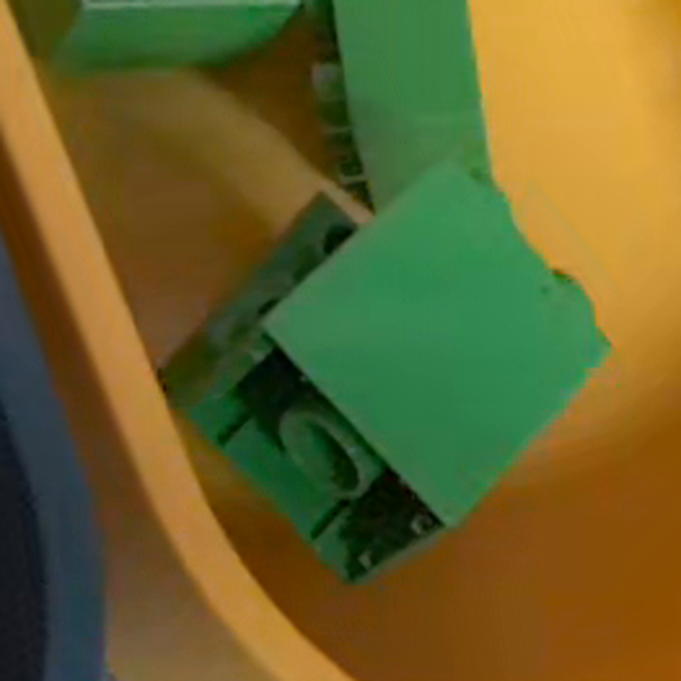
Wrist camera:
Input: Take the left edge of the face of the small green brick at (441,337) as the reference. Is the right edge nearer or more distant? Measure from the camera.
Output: more distant
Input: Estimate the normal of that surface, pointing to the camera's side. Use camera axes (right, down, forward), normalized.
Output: x=0.39, y=-0.35, z=-0.85
